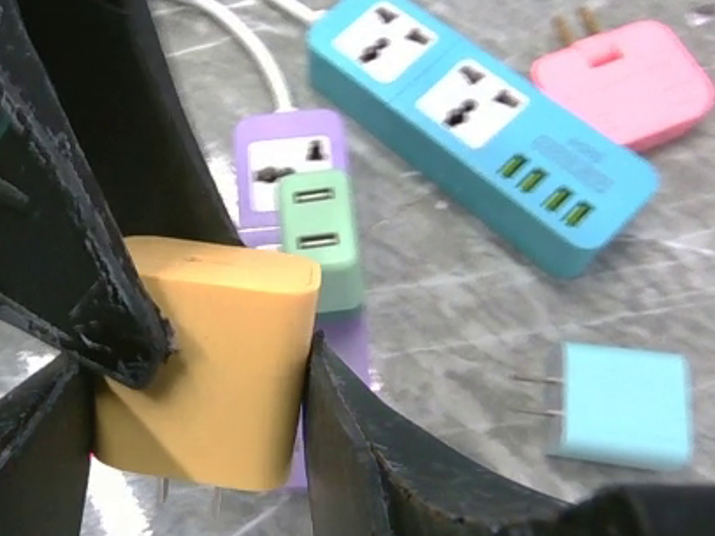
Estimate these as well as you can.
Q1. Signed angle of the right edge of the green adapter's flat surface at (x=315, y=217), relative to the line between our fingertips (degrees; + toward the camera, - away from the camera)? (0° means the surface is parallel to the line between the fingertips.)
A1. 12

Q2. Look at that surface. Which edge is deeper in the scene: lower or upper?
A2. upper

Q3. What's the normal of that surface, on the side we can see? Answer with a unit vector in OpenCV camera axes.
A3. (-0.04, -0.45, -0.89)

